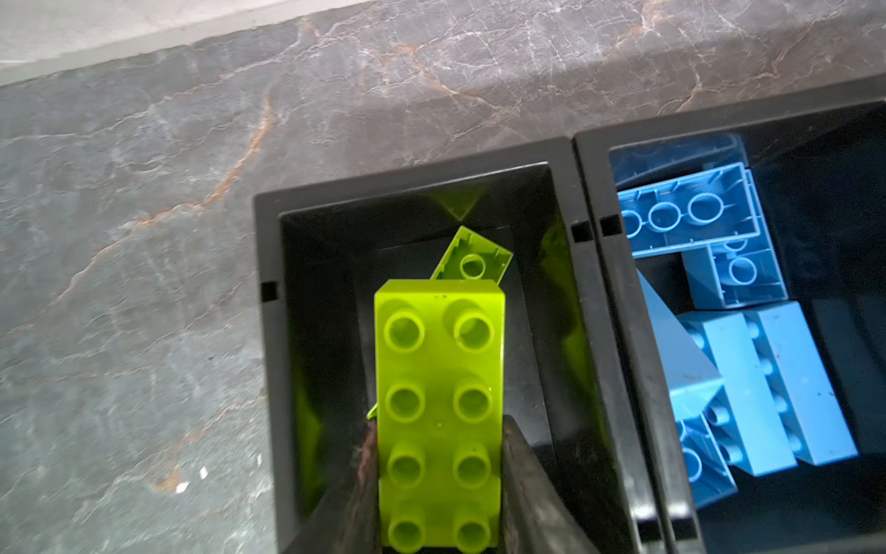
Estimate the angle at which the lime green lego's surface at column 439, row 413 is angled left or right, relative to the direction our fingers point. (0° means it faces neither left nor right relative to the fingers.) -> Left by 2 deg
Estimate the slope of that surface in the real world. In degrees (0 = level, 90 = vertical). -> 12 deg
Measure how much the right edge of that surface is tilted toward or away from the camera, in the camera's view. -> Toward the camera by 2 deg
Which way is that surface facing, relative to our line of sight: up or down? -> Down
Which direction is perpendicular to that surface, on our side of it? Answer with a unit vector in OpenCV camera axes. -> [-0.02, 0.10, -0.99]
